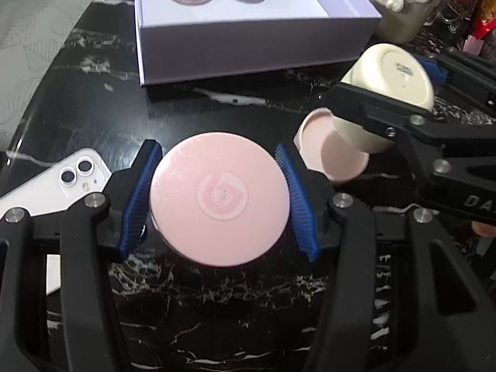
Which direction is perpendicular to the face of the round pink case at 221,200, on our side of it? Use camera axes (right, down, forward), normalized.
[0.26, -0.23, -0.94]
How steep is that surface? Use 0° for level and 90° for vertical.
4 degrees.
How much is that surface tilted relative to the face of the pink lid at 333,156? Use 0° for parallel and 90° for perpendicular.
9 degrees.
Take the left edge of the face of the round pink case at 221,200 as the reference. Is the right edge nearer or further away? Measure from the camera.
Further away.
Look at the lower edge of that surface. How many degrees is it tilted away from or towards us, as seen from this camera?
Towards by 10 degrees.
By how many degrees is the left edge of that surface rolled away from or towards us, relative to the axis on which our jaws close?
Towards by 9 degrees.
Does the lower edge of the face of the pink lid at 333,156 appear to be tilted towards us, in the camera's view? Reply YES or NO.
YES
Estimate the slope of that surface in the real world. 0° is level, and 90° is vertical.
5 degrees.
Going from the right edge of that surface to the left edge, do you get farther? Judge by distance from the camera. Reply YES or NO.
NO
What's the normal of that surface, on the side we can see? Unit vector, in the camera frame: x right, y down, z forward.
[0.16, -0.35, -0.92]
